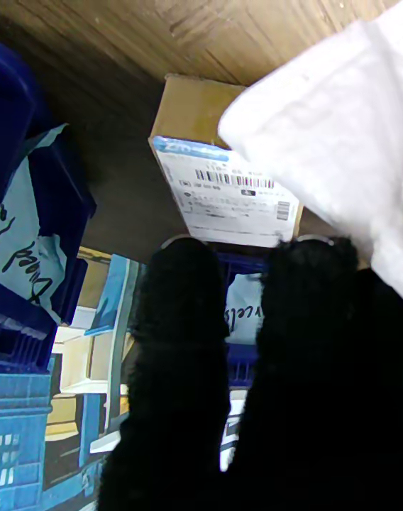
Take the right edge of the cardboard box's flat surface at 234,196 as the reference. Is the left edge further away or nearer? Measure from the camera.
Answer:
further away
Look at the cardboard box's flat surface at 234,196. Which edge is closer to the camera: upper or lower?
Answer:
upper
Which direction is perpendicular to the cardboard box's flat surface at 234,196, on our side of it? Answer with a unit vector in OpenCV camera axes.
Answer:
[-0.10, 0.94, -0.33]
